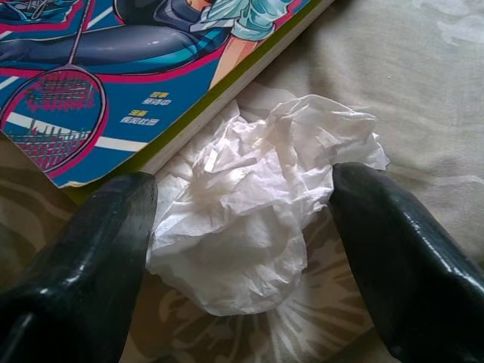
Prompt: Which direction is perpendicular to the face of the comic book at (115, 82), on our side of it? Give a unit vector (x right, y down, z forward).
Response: x=-0.09, y=-0.45, z=-0.89

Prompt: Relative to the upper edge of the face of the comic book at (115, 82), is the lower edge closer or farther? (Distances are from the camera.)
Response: Closer.

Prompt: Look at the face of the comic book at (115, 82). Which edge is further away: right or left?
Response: The left edge.

